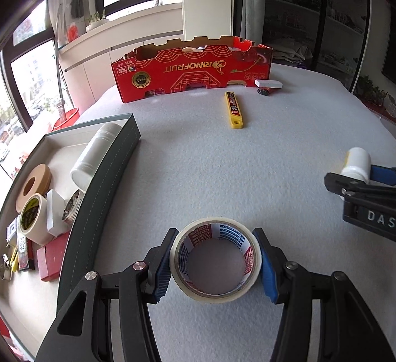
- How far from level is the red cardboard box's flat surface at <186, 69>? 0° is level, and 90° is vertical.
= 88°
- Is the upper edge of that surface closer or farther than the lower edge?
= Closer
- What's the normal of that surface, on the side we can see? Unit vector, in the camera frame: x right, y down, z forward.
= x=0.12, y=0.80, z=-0.58
